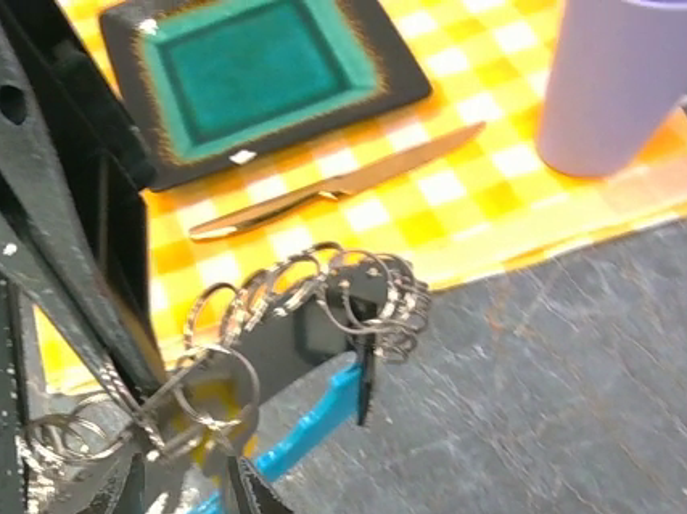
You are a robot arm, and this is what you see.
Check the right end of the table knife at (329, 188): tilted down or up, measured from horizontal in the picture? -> Up.
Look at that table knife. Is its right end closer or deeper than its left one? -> Deeper.
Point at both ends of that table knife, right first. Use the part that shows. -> (485, 132) and (190, 238)
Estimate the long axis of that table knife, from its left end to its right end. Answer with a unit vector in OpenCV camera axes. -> x=0.92, y=-0.32, z=0.22
